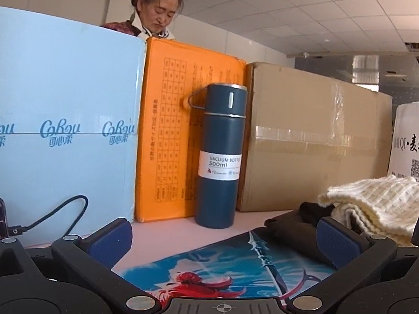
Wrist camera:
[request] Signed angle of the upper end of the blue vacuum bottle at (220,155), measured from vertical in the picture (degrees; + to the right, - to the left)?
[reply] 7
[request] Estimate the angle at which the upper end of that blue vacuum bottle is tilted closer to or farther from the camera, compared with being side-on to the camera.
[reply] 8 deg closer to the camera.
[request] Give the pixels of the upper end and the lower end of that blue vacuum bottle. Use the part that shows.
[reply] (229,83) and (211,228)
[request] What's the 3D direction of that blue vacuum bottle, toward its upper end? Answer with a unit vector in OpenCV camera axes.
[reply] x=0.12, y=-0.98, z=-0.14
